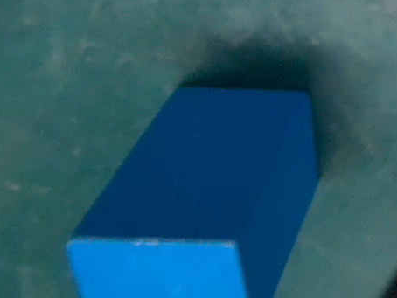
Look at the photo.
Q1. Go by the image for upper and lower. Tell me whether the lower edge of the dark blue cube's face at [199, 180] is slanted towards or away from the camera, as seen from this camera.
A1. towards

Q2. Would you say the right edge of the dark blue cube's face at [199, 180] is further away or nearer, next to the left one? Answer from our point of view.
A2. nearer

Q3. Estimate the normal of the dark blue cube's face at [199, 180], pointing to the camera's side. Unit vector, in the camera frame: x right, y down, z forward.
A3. x=-0.21, y=-0.63, z=-0.75

